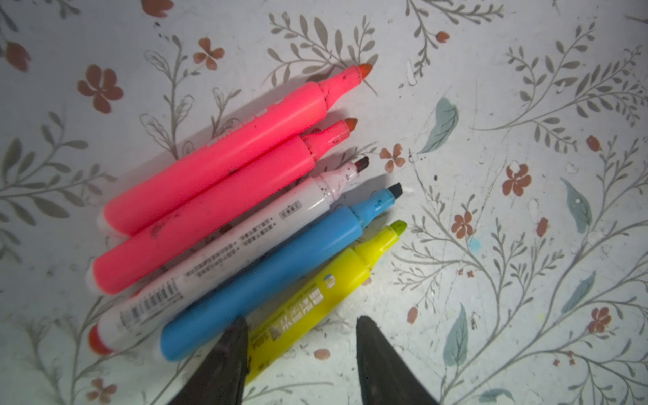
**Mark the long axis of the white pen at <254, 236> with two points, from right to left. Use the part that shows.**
<368, 158> and <91, 348>

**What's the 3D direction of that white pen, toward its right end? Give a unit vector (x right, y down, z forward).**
[0.83, -0.54, 0.13]

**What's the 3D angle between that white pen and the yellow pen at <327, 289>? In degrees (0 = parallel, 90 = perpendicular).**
6 deg

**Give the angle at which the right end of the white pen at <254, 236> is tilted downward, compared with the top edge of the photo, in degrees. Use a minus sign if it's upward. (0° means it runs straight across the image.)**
-34

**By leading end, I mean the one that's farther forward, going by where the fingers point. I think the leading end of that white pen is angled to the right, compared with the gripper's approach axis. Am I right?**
yep

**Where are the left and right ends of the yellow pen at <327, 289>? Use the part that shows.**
<238, 368> and <403, 221>

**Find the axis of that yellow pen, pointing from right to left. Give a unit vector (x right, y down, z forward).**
[-0.77, 0.61, -0.16]

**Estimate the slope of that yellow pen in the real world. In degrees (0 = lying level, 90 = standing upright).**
4 deg

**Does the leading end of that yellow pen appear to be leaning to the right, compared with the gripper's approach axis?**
yep

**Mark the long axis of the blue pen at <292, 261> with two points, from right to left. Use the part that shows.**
<401, 185> and <155, 354>

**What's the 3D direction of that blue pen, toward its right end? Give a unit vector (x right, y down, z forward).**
[0.84, -0.54, 0.11]

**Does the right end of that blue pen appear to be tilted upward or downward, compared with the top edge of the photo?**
up

